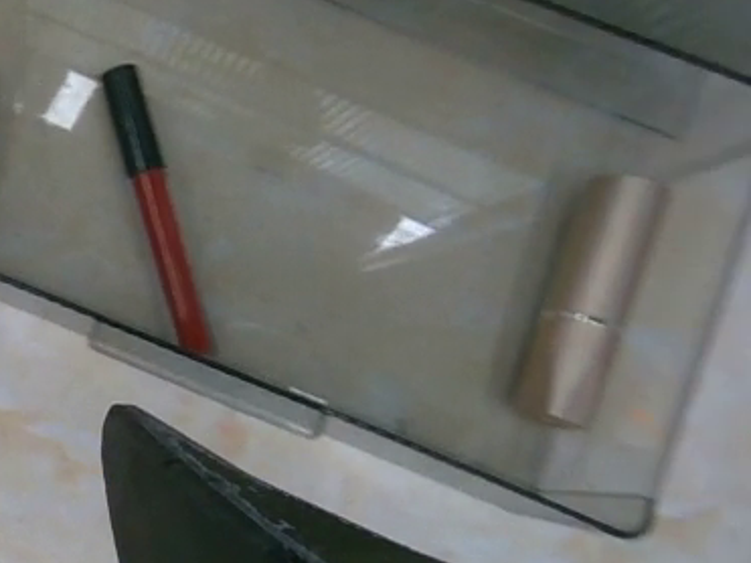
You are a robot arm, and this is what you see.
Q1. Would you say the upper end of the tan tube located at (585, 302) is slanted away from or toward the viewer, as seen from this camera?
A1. Away.

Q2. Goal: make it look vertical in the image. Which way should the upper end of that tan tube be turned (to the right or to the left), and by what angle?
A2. Turn it left by 17 degrees.

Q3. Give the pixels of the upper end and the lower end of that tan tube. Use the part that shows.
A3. (624, 176) and (546, 423)

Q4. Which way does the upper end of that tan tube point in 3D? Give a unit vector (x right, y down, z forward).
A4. x=0.27, y=-0.93, z=0.25

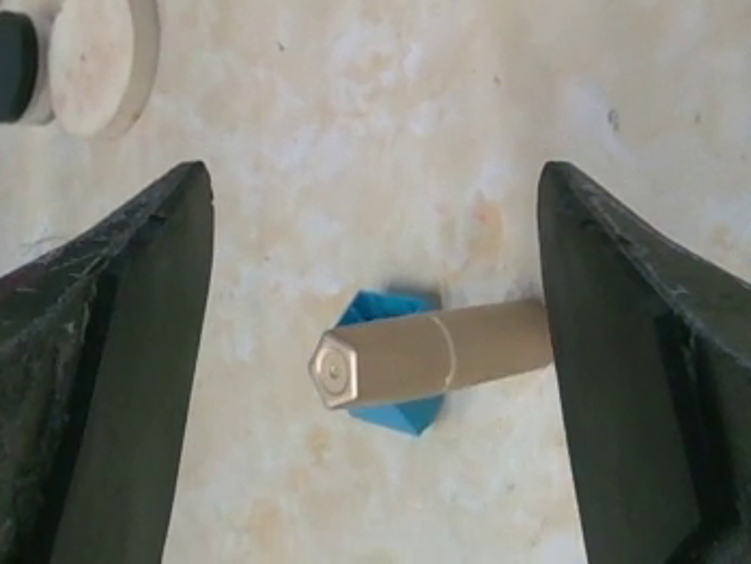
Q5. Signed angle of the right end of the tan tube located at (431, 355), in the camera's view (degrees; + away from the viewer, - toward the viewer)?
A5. 44

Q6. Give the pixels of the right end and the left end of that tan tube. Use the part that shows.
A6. (549, 333) and (311, 377)

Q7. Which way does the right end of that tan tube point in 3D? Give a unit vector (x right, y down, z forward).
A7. x=0.76, y=-0.08, z=0.65

